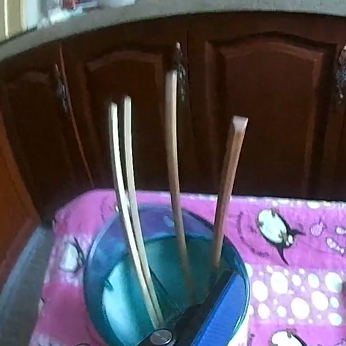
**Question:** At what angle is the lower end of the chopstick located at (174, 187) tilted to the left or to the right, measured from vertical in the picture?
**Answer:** 5 degrees right

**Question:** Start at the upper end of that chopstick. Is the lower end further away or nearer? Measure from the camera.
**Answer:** further away

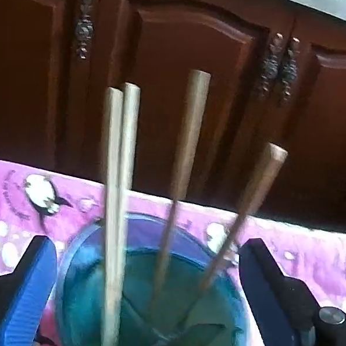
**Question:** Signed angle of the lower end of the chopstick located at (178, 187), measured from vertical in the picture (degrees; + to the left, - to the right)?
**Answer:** 12

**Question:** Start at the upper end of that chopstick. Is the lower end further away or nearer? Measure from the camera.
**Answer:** further away

